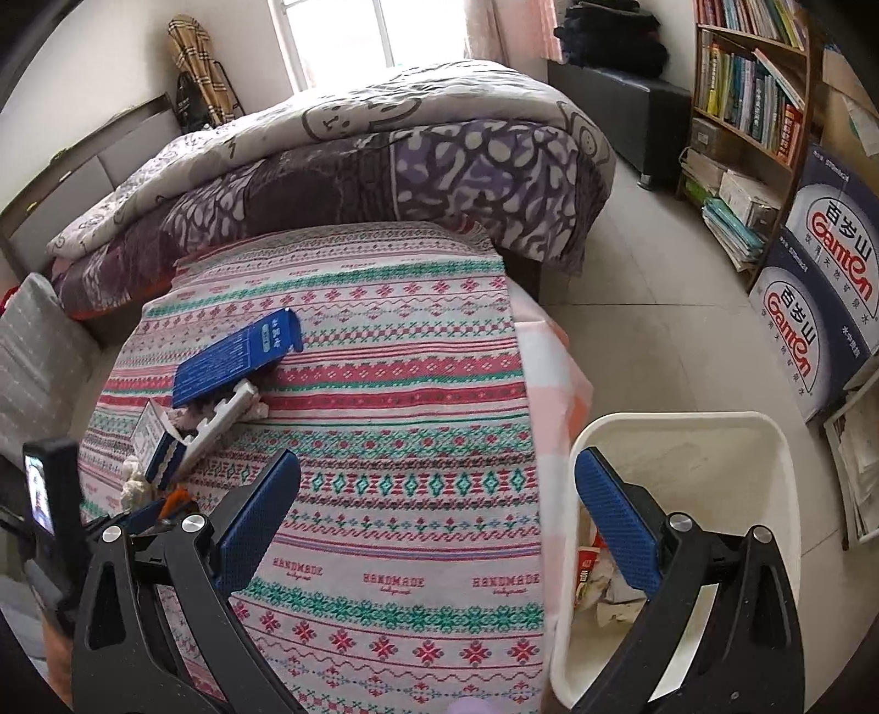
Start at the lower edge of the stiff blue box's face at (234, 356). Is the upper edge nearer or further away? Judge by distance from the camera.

Further away.

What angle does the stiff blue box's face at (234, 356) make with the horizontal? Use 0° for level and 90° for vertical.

6 degrees.

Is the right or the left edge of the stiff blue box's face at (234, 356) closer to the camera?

Right.

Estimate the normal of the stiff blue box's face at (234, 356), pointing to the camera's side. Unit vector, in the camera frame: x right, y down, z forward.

x=-0.12, y=-0.50, z=-0.86

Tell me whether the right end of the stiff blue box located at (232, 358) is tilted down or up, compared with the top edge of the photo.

Up.

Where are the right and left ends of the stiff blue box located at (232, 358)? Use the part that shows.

(300, 323) and (167, 395)

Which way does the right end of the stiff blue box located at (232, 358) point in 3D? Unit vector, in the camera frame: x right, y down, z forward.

x=0.91, y=-0.40, z=0.11

